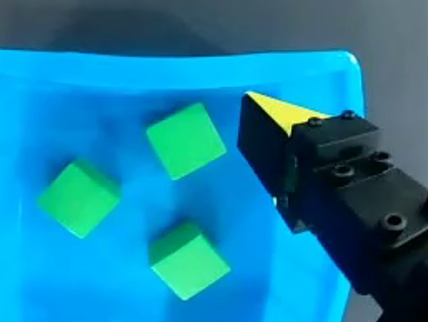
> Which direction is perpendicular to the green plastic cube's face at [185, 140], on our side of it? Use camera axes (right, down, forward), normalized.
x=0.28, y=0.11, z=-0.95
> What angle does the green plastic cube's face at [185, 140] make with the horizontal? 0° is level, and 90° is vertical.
2°
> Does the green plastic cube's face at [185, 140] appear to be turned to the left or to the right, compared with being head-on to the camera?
Right
